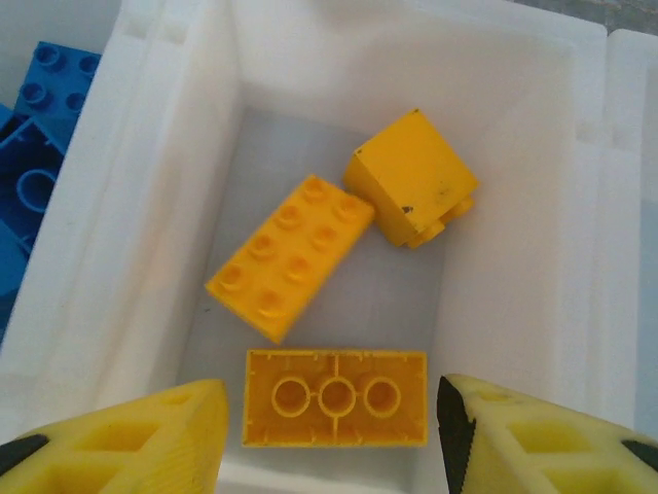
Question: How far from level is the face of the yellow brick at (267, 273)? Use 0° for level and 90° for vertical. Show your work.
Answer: Normal (right, down, forward): [0.07, -0.28, -0.96]
Up: [0.10, -0.20, -0.98]
Result: 5°

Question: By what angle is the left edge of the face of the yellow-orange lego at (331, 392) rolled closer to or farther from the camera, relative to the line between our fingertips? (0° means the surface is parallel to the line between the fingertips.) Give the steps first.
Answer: Normal (right, down, forward): [0.08, -0.14, -0.99]
Line between the fingertips: [1.00, -0.02, -0.01]
Result: closer to the camera by 6°

